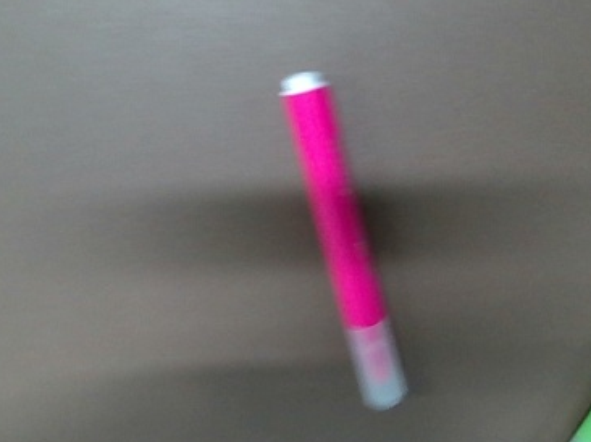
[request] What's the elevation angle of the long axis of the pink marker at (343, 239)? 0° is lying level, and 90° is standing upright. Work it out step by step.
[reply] Ends: lower (389, 407); upper (298, 73)
Axis, upper to lower (right, down, forward): x=0.27, y=0.93, z=0.27
Up: x=0.04, y=0.24, z=-0.97
Result: 2°
